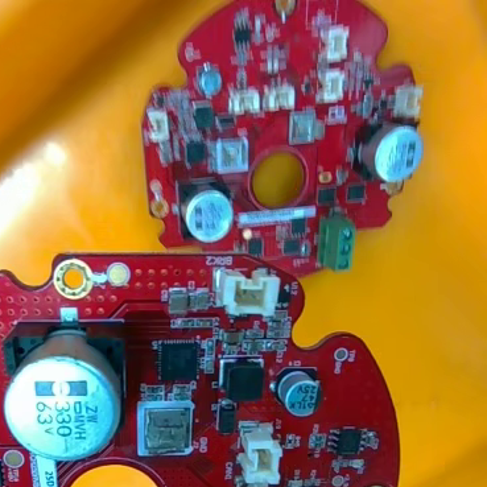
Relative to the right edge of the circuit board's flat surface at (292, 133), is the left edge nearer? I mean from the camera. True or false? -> true
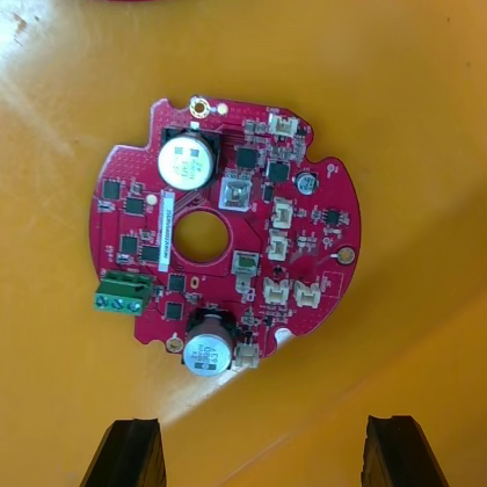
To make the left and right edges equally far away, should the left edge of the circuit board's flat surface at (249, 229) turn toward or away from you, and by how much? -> 0°
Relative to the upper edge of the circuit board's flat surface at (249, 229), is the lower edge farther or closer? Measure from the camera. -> farther
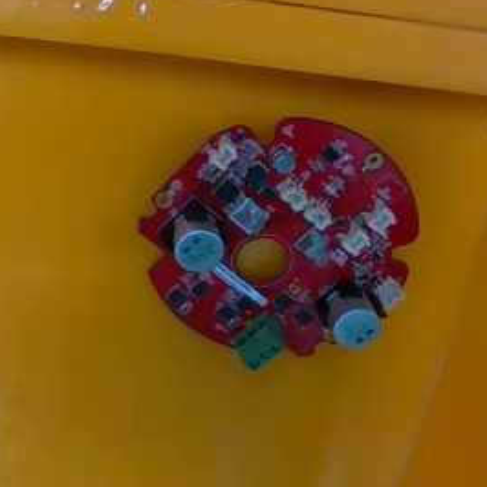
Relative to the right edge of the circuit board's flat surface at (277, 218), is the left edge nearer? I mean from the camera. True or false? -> true
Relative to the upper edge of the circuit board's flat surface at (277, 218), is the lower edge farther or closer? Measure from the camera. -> farther
